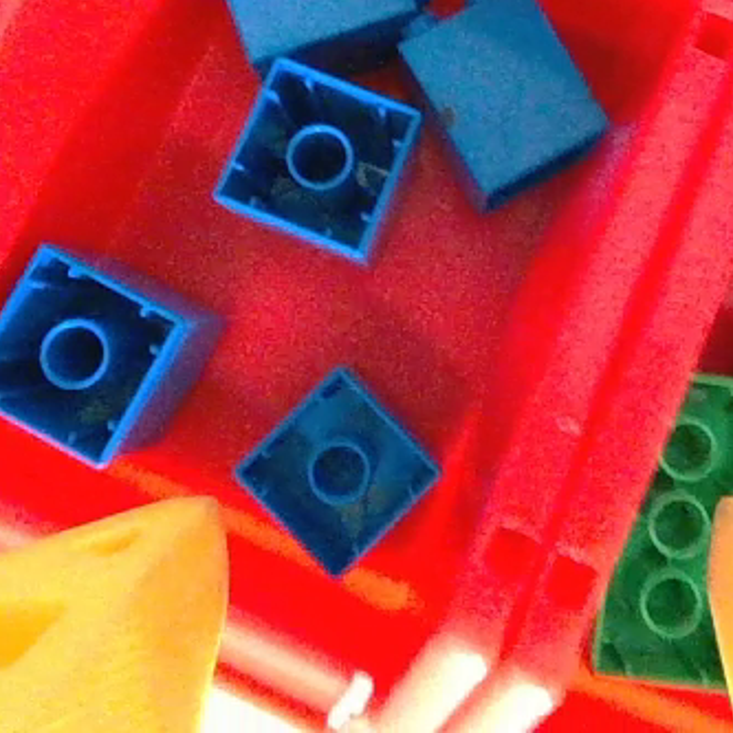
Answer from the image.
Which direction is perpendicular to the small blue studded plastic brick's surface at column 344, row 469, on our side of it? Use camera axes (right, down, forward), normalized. x=-0.12, y=-0.15, z=-0.98
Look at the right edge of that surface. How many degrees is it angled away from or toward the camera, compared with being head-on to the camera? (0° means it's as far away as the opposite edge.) toward the camera by 8 deg
